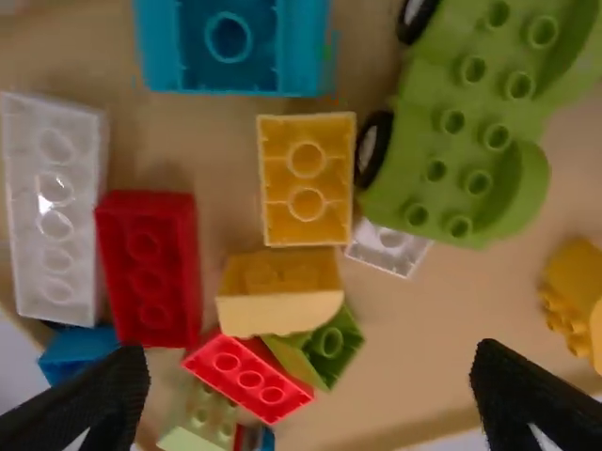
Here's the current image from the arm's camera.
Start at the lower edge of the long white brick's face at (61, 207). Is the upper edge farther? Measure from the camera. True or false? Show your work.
Normal (right, down, forward): [0.02, 0.43, -0.90]
Result: false
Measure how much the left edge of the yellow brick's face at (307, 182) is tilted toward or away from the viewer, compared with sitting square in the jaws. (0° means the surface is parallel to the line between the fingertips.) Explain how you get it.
Normal (right, down, forward): [0.04, 0.39, -0.92]
Line between the fingertips: [1.00, -0.01, -0.03]
Result: toward by 4 degrees
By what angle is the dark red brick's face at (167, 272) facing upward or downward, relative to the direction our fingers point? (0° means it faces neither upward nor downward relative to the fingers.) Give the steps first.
Normal (right, down, forward): [0.06, 0.37, -0.93]
Fingers: [0.02, -0.43, 0.90]
Result: up by 4 degrees
